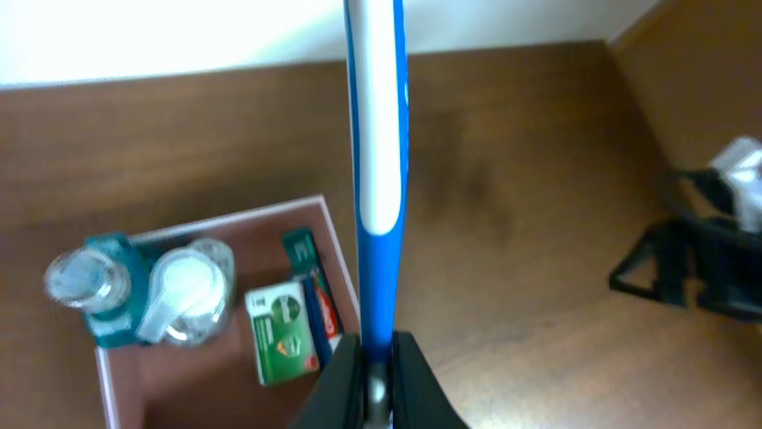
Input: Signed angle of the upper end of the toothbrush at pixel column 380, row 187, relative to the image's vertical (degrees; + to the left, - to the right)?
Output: -1
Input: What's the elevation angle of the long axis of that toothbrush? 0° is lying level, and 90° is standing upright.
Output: 42 degrees.
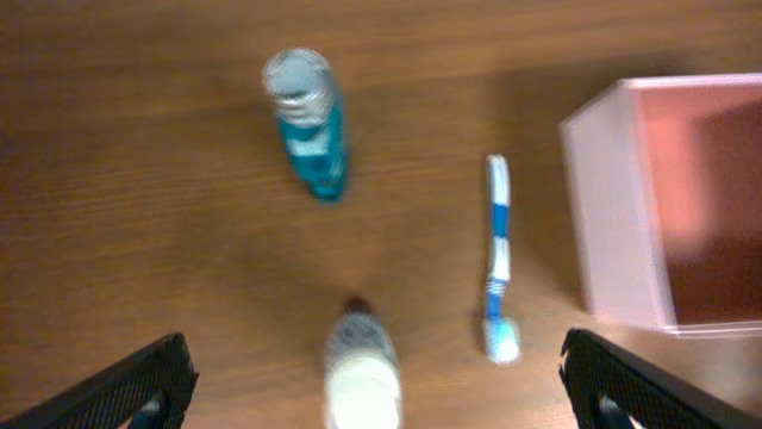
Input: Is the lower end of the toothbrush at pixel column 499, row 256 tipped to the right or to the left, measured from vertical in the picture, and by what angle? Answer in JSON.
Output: {"direction": "left", "degrees": 2}
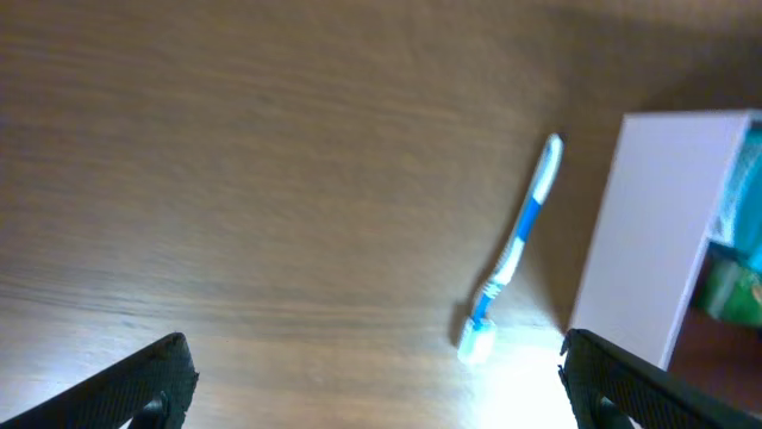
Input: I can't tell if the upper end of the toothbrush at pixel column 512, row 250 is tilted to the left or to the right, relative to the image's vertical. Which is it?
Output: Right.
